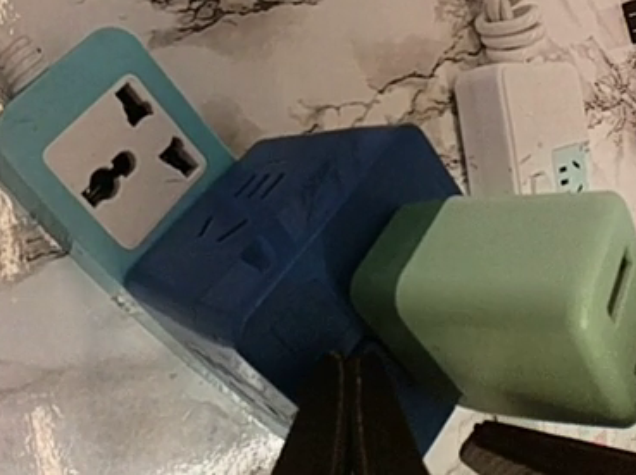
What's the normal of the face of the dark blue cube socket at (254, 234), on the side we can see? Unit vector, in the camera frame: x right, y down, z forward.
x=-0.55, y=-0.66, z=-0.52
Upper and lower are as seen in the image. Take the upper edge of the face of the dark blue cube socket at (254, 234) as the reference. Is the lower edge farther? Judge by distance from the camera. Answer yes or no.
no
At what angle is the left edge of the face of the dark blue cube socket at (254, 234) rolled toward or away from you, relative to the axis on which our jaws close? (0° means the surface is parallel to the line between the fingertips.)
31 degrees away
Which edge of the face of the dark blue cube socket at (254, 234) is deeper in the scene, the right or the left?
left
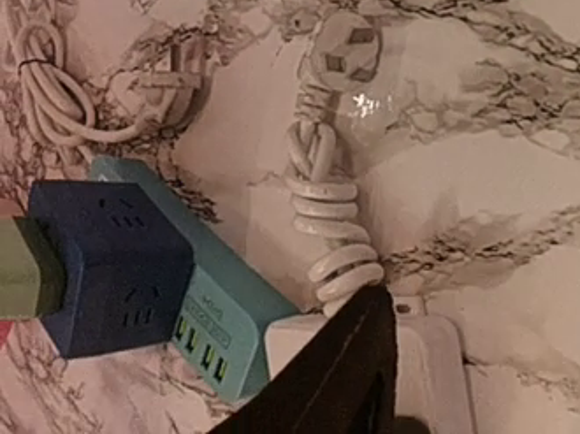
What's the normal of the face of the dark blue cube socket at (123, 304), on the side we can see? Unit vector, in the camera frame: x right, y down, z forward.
x=0.65, y=0.51, z=-0.56
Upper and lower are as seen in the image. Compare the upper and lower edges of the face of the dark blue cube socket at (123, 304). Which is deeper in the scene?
lower
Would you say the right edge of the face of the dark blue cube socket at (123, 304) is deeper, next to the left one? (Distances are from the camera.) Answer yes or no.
yes
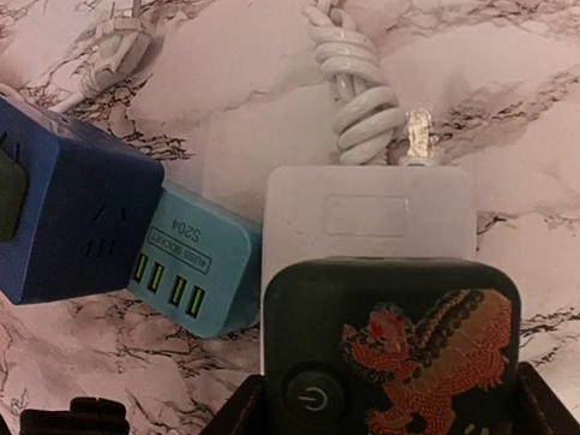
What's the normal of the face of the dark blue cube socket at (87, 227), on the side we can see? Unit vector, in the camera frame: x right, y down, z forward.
x=0.87, y=0.39, z=-0.30
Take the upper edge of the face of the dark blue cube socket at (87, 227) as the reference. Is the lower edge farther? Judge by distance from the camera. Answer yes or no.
yes
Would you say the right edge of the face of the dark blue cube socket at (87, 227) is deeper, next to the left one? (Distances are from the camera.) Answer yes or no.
yes
